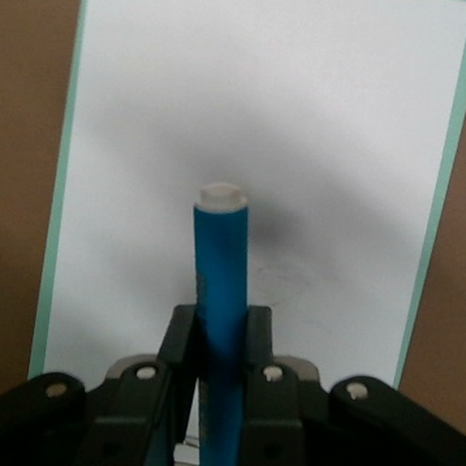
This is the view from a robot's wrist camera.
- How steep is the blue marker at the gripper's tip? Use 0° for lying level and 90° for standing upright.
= 11 degrees.
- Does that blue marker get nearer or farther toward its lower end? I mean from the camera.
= Farther.
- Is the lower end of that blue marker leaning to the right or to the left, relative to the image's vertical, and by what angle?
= 1 degree right.
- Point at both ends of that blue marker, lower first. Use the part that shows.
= <225, 465> and <219, 184>
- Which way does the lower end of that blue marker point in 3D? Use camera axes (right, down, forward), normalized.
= (0.02, 0.90, 0.44)
